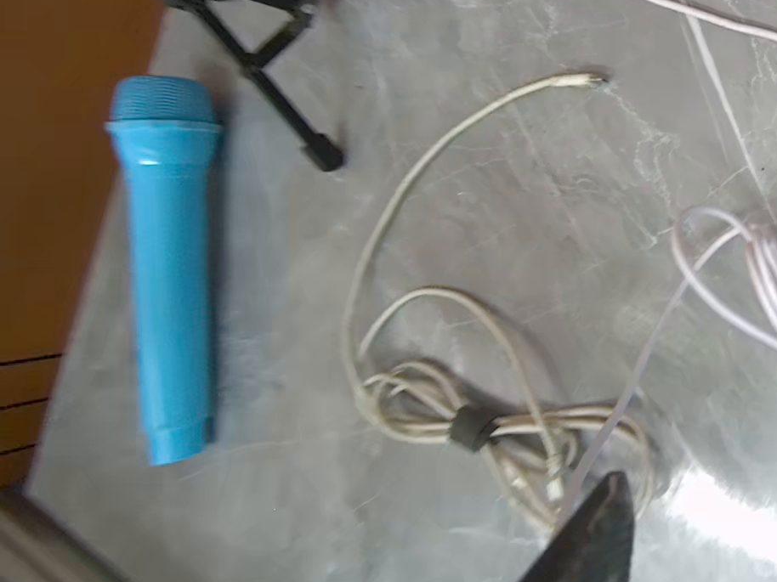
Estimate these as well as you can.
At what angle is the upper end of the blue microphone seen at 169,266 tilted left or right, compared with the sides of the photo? Left by 3 degrees
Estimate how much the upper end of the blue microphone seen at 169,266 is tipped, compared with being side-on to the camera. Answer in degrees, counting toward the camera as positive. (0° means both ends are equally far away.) 3
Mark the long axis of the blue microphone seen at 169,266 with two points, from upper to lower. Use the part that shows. 158,76 and 180,460
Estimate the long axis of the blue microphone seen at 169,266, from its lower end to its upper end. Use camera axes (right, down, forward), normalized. (-0.10, -0.99, -0.11)
